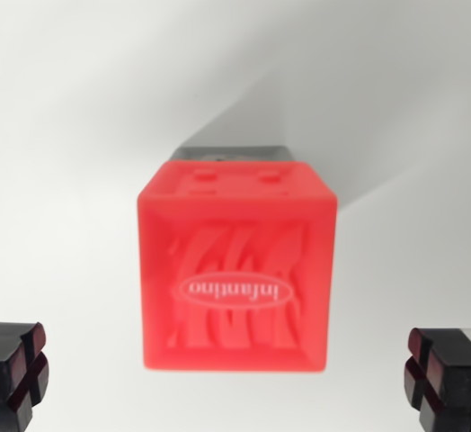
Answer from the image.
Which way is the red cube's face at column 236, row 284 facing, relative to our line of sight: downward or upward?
Down.
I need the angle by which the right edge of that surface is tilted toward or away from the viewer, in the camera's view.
0°.
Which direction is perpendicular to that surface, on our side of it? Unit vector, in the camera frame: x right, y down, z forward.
x=0.00, y=0.25, z=-0.97
